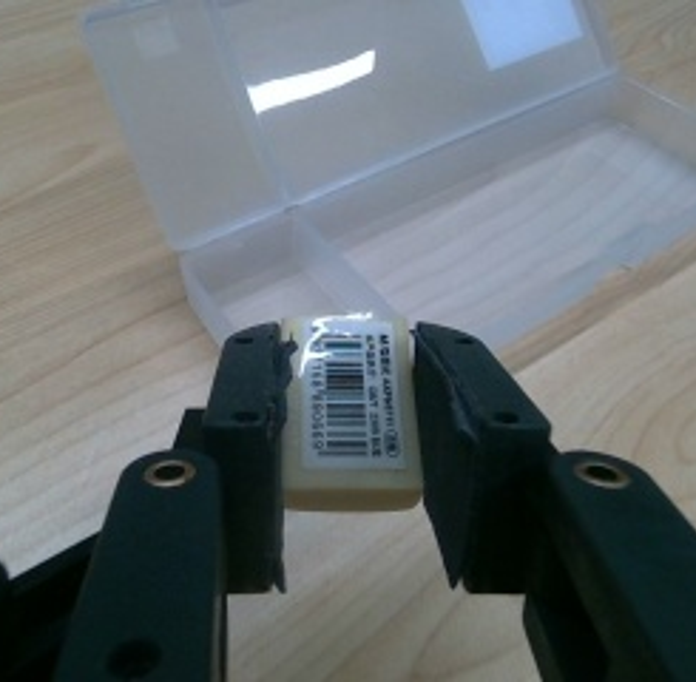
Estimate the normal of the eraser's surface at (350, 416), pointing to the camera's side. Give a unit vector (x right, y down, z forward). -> (0.11, -0.57, -0.81)
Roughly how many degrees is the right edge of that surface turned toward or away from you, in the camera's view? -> Away from me by 7°.
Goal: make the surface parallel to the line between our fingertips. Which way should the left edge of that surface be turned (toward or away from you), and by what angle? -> Turn it away from me by 2°.
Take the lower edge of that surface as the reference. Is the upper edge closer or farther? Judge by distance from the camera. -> Farther.
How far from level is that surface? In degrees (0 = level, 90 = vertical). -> 3°.
